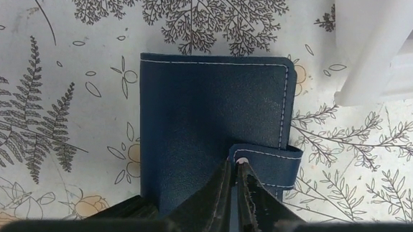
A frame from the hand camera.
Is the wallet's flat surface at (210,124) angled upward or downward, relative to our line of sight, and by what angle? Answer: Down by 14°
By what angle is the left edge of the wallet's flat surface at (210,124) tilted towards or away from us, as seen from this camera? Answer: Away by 3°
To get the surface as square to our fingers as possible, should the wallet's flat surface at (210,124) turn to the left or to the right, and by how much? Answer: Turn it left by 2°
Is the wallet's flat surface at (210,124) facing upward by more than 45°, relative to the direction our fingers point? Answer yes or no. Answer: No
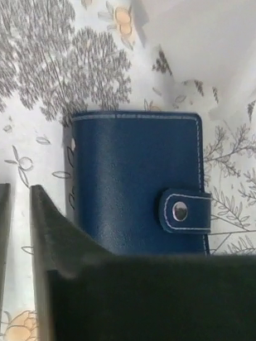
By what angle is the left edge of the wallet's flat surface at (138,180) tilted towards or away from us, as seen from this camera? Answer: Towards by 31°
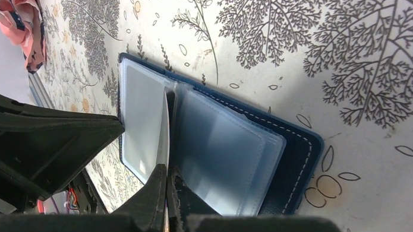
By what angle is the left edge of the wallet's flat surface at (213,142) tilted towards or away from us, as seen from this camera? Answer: Away by 43°
